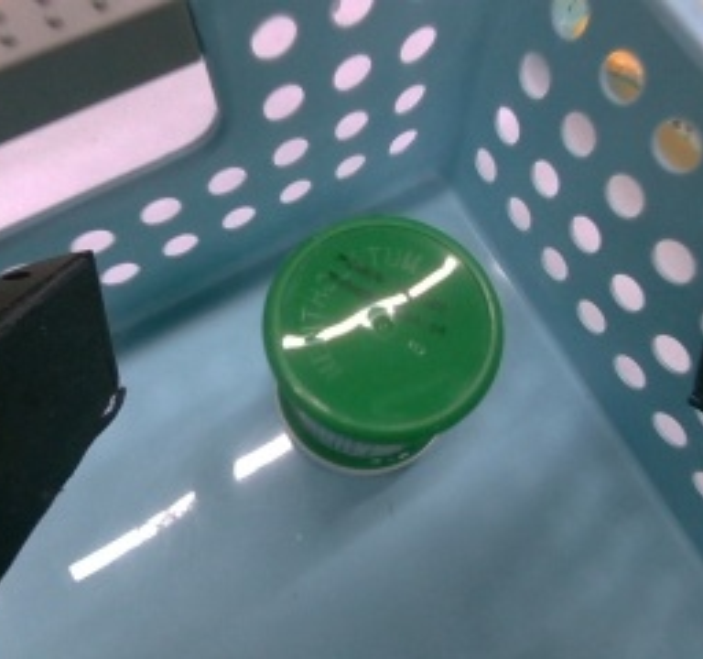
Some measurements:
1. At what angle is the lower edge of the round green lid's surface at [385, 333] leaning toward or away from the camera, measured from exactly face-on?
16 deg toward the camera
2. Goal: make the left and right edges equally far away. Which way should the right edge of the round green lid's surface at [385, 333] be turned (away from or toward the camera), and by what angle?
Turn it 7 deg toward the camera
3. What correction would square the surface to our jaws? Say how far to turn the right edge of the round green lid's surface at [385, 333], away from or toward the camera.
Turn it 5 deg toward the camera
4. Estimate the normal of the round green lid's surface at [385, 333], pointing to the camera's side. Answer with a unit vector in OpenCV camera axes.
[0.06, -0.29, -0.96]
